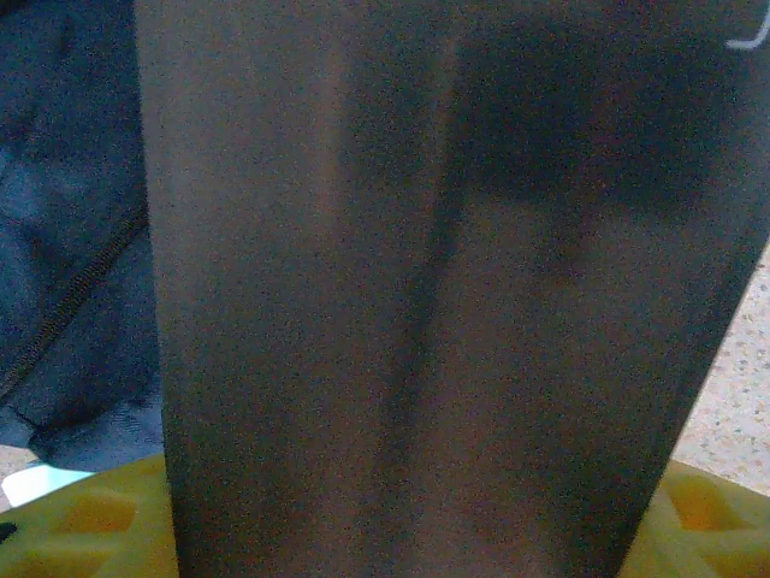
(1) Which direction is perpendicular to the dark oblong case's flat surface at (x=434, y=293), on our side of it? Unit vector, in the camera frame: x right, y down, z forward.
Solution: [-0.05, 0.35, -0.94]
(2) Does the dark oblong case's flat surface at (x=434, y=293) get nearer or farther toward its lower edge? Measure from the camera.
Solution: farther
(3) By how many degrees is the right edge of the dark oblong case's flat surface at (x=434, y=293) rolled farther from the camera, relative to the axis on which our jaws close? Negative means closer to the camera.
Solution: -2
